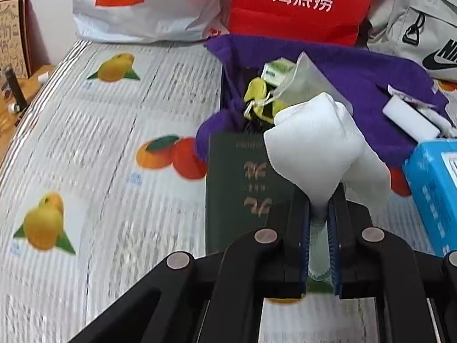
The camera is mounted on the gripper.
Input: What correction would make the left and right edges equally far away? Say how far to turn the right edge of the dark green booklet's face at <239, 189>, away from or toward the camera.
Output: turn it toward the camera by 2 degrees
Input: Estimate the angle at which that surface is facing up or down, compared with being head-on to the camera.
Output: up by 28 degrees
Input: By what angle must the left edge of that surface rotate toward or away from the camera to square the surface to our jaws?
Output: turn it away from the camera by 13 degrees
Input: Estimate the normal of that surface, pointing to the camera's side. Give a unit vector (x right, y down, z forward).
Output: x=0.00, y=-0.53, z=-0.85
